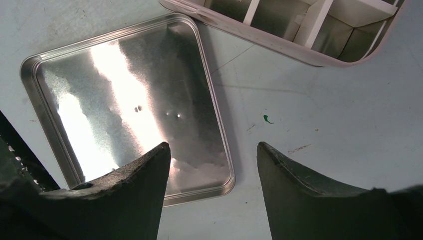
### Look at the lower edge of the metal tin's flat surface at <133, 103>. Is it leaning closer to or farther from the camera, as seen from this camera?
Farther from the camera

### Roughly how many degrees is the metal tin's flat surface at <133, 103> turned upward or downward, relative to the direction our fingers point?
Upward by 37 deg

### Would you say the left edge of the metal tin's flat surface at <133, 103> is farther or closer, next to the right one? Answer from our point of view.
Farther

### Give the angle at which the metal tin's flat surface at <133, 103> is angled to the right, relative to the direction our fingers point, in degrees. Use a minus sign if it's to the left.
-4

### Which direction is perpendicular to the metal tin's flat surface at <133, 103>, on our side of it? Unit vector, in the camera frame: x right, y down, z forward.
(-0.08, 0.24, -0.97)

